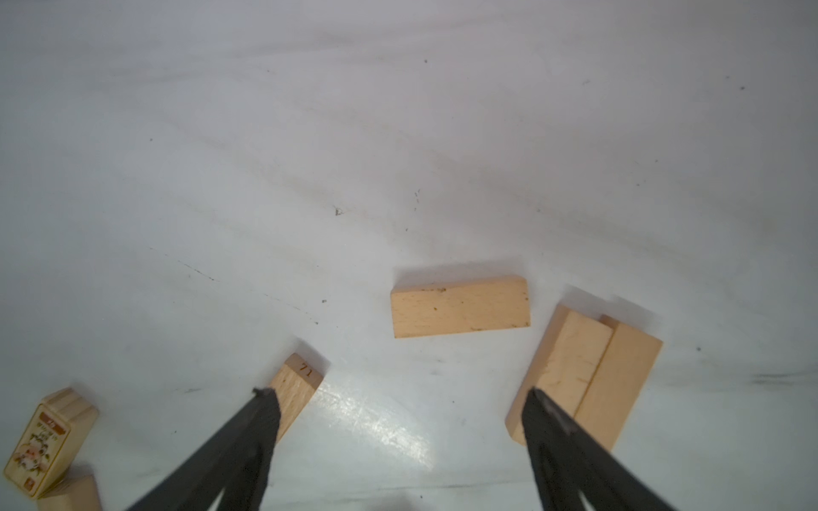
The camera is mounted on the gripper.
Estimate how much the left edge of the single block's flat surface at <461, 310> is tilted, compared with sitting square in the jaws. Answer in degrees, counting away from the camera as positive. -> 6
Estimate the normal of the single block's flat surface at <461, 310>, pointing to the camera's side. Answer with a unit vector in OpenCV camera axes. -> (-0.07, 0.06, -1.00)
